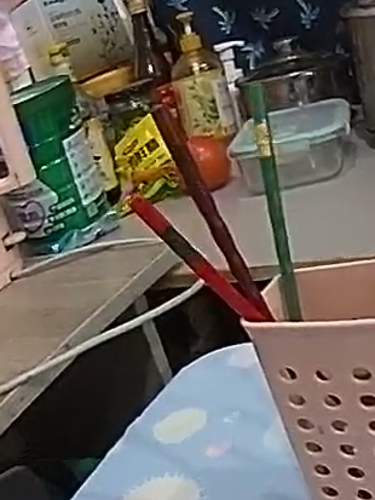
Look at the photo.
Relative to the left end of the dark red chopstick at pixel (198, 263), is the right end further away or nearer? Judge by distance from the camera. Further away.
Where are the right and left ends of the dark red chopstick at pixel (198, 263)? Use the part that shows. (265, 326) and (131, 198)
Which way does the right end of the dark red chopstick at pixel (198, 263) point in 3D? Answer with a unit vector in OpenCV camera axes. (0.69, 0.65, 0.32)
